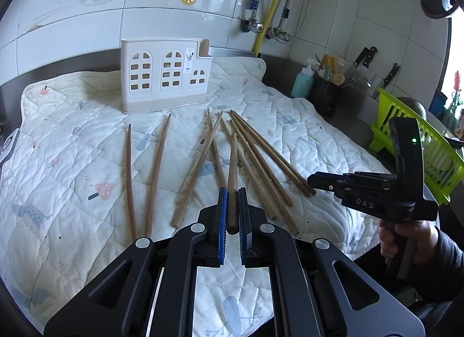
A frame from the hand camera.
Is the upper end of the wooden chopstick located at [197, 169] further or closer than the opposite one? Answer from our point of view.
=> Further
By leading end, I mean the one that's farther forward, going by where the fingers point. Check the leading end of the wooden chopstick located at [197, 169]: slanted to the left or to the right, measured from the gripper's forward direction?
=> Right
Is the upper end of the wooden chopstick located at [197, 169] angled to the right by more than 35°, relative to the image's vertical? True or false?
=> False
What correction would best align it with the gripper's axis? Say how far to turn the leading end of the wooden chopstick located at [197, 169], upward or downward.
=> Turn it 22° down
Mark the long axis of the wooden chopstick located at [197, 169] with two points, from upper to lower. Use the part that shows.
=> [222, 111] and [175, 227]
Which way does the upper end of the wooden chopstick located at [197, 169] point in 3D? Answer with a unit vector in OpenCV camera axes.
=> (0.14, -0.68, 0.72)
